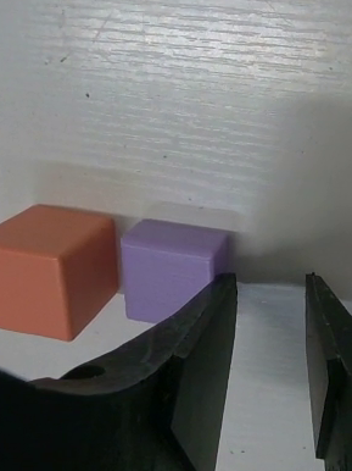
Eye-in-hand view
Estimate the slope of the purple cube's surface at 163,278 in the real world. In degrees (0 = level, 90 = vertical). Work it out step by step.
Normal (right, down, forward): (-0.39, 0.42, -0.82)
Up: (-0.38, 0.40, -0.83)
Result: 2°

